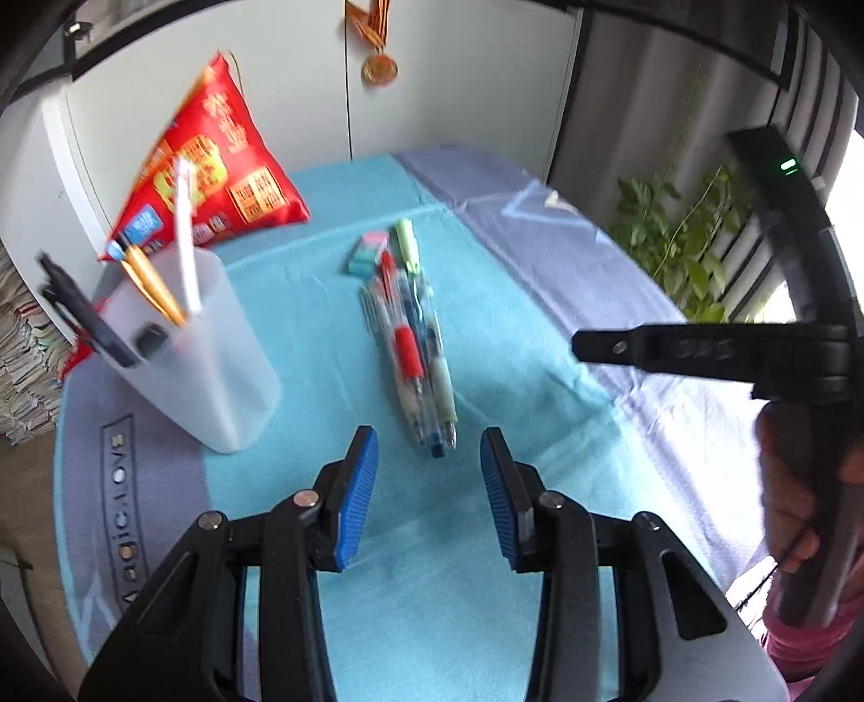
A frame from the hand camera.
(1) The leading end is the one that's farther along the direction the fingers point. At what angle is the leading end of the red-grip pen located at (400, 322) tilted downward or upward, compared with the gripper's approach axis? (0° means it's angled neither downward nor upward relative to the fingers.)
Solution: upward by 33 degrees
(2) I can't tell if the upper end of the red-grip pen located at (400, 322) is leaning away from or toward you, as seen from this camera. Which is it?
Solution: away from me
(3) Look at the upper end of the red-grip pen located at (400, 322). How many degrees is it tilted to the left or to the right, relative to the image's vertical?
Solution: to the left by 14 degrees
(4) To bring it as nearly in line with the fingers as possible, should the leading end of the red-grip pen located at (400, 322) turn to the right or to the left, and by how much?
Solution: turn it to the right by 16 degrees
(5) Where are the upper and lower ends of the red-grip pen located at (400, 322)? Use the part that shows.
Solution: (383, 250) and (418, 394)
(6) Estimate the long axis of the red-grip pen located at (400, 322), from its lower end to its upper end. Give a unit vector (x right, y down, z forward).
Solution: (-0.23, -0.73, 0.65)
